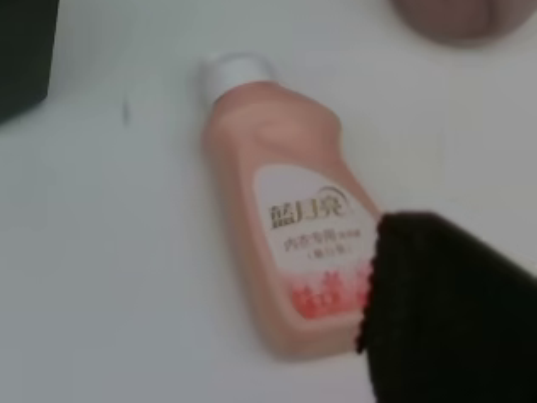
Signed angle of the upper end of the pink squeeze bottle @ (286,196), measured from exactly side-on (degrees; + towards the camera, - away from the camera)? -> -22
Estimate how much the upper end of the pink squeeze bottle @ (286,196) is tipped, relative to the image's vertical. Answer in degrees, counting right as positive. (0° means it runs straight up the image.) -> -18
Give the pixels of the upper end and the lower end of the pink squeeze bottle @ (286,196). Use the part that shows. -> (240,52) and (336,352)
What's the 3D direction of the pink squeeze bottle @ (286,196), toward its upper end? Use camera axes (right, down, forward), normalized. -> x=-0.25, y=-0.90, z=0.36
